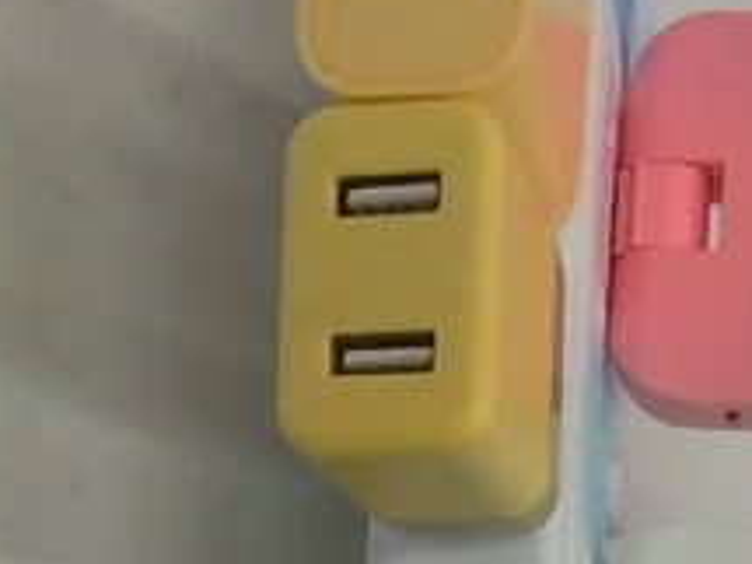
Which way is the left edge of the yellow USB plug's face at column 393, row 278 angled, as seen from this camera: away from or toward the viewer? away from the viewer
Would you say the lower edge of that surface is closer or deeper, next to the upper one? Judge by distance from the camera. closer
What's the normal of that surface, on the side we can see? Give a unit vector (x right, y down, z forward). (-0.20, -0.32, -0.93)
